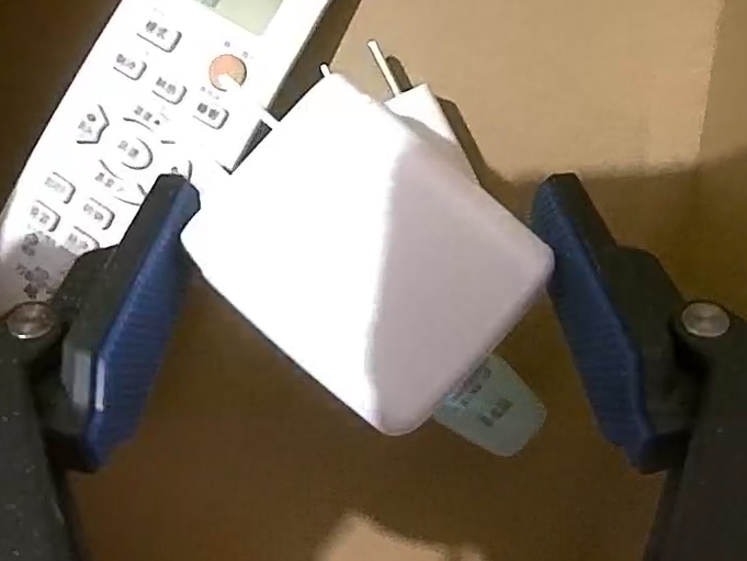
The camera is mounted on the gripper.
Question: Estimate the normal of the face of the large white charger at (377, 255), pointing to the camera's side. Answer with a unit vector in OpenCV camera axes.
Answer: x=-0.02, y=0.09, z=-1.00

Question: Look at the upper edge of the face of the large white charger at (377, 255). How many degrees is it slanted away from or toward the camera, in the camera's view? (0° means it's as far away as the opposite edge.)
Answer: 3 degrees toward the camera

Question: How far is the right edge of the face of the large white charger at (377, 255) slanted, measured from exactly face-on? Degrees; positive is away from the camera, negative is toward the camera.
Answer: -1

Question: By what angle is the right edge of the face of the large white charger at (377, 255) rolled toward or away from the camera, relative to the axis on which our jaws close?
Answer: 2 degrees toward the camera

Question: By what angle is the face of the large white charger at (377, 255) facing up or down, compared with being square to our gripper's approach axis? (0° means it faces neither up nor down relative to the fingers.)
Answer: 32 degrees up

